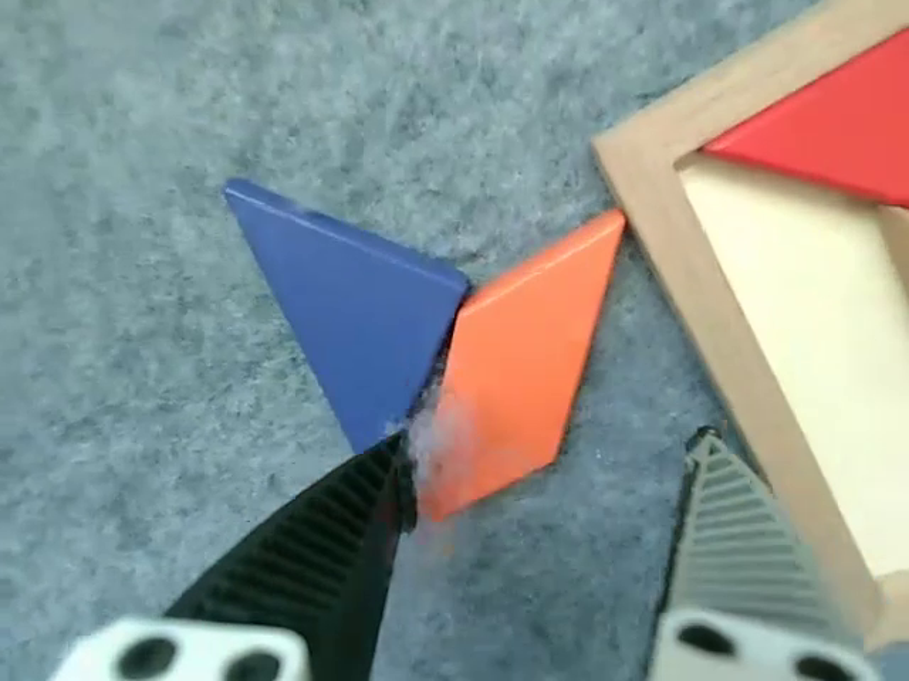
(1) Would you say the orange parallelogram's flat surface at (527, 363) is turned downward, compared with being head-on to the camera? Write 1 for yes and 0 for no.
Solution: 1
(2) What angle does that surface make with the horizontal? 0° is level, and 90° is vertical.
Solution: 2°
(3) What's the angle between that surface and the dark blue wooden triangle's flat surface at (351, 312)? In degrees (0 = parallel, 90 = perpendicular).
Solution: 2°
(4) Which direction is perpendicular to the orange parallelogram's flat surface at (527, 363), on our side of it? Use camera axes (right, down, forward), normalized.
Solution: (-0.05, 0.33, -0.94)
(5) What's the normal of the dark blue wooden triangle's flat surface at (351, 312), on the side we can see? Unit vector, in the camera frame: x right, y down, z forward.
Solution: (-0.08, 0.32, -0.94)
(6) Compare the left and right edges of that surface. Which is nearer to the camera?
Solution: right
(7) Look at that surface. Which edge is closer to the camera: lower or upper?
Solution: upper
